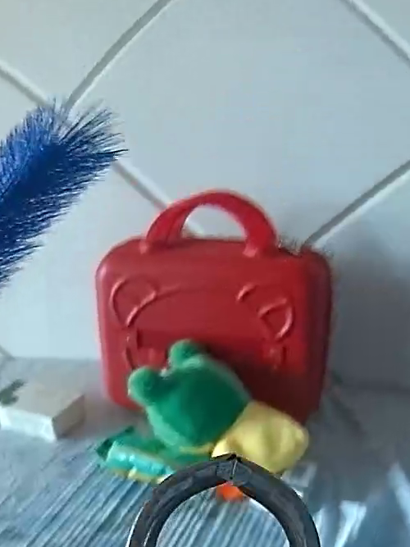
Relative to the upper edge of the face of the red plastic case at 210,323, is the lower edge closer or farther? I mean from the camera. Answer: farther
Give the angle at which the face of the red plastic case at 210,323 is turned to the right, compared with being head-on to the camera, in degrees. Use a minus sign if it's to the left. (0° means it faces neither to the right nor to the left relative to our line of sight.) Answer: -17
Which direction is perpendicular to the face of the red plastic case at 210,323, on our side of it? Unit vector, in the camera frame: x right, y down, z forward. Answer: [-0.29, 0.18, -0.94]
